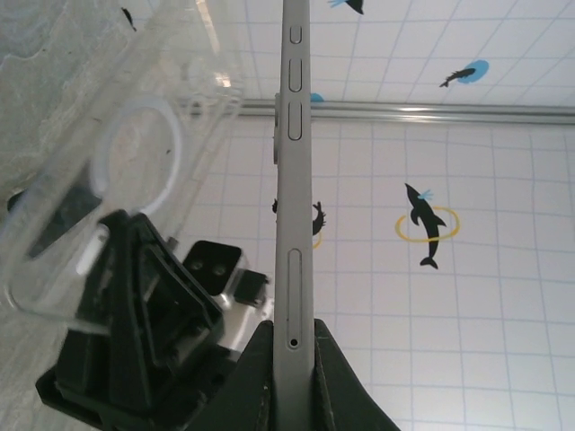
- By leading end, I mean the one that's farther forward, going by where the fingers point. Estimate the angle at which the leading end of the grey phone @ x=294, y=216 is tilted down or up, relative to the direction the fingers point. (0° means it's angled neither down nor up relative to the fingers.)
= up by 43°
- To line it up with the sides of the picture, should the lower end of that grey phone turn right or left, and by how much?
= 0°
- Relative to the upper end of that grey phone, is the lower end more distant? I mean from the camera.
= no
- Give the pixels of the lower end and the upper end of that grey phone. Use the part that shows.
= x=292, y=430 and x=295, y=0
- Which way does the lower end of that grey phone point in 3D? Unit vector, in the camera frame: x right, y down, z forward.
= [-0.01, 0.94, -0.35]
